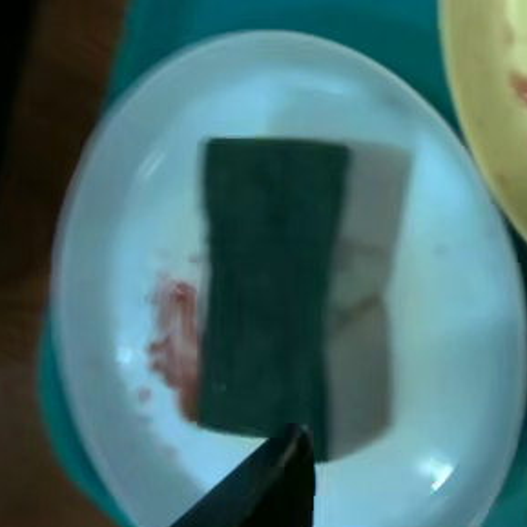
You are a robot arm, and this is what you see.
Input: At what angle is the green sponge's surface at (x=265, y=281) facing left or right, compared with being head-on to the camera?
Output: left by 38°
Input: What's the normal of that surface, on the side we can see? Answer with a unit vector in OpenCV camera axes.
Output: (-0.61, 0.06, -0.79)
